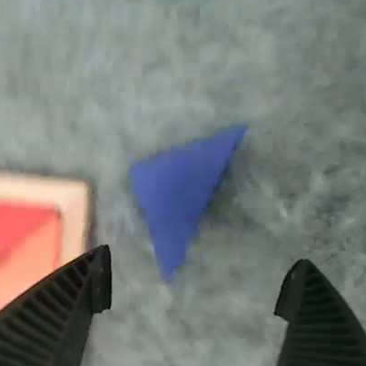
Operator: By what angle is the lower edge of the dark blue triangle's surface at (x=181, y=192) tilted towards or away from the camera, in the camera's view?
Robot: 1° towards
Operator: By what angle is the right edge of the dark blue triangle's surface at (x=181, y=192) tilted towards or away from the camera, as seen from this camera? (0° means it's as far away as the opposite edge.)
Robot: 2° towards
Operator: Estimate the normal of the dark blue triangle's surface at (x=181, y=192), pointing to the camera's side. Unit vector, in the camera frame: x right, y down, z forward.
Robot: [-0.03, -0.04, -1.00]
